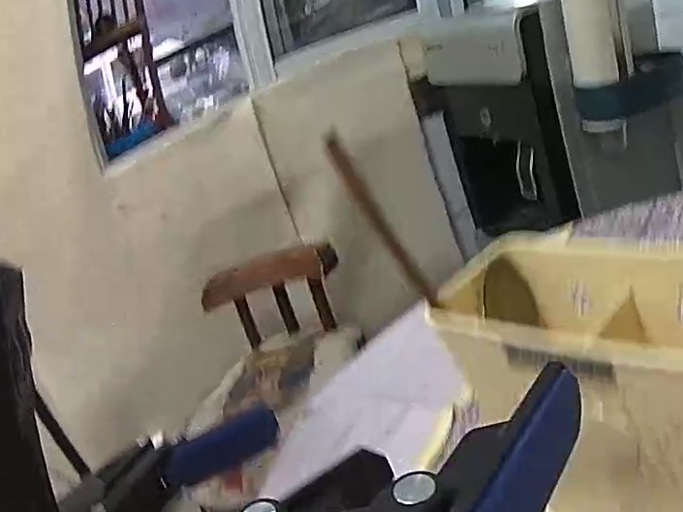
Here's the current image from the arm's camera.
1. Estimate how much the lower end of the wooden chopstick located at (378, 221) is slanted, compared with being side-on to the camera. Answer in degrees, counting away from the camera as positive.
5
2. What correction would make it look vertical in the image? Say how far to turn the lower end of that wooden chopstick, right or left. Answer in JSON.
{"turn": "left", "degrees": 33}
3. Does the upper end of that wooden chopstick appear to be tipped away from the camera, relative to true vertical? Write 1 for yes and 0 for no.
1
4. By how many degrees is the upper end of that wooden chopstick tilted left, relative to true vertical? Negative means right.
13
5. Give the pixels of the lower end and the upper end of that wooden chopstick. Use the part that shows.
(435, 305) and (327, 135)
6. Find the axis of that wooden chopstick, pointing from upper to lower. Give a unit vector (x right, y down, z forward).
[0.59, 0.80, 0.10]
